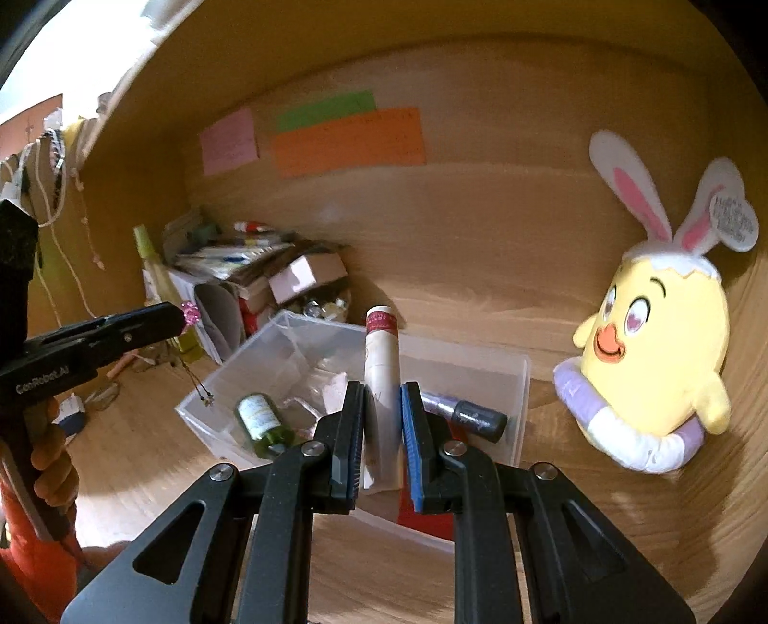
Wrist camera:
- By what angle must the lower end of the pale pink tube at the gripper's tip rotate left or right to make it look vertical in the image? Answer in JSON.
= {"turn": "none", "degrees": 0}
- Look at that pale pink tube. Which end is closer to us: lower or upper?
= lower
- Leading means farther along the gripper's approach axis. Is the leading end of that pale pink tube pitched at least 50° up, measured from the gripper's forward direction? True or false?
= false
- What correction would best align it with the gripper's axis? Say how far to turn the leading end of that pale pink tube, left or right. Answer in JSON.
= {"turn": "left", "degrees": 1}
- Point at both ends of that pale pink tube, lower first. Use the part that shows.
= (382, 490) and (383, 306)
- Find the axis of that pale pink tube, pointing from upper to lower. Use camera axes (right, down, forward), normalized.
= x=0.00, y=0.76, z=-0.65
